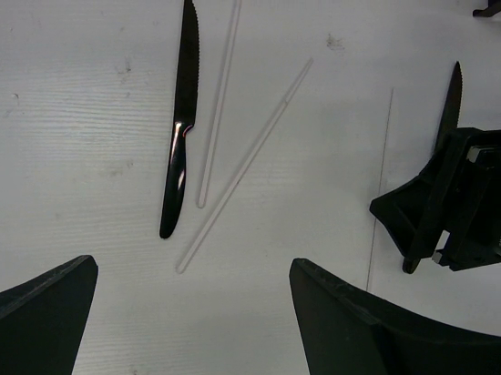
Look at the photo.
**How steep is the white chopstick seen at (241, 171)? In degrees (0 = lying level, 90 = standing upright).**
1°

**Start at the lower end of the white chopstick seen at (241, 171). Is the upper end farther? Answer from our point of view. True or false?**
True

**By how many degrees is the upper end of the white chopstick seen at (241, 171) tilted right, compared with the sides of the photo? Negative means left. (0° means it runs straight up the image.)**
32

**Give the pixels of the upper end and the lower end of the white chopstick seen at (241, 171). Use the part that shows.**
(312, 58) and (177, 272)

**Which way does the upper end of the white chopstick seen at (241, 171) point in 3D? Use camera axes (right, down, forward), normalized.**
[0.51, -0.83, 0.21]

